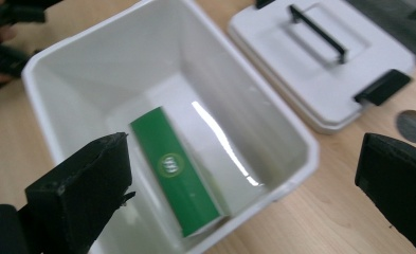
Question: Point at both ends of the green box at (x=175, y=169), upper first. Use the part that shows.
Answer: (x=146, y=113) and (x=205, y=226)

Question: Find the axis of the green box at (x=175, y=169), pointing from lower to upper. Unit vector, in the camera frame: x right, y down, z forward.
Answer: x=-0.49, y=-0.81, z=0.32

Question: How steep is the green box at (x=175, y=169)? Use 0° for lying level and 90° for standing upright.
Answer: 3 deg

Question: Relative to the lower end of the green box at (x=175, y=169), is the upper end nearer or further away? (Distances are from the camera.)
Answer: further away

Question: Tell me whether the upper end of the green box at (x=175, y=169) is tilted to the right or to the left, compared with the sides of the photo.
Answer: left

